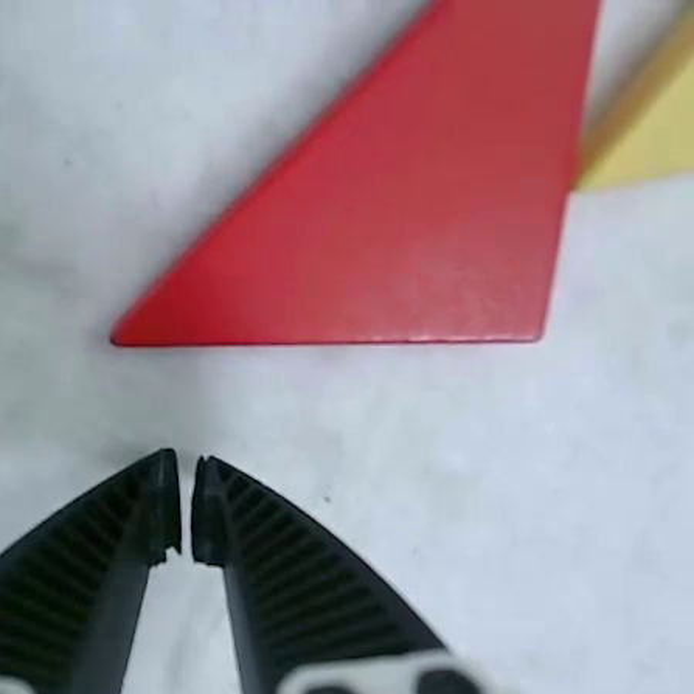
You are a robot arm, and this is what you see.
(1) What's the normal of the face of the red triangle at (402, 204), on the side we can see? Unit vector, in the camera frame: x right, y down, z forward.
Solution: [0.18, 0.31, -0.93]
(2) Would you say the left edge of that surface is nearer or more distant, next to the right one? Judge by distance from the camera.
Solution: Nearer.
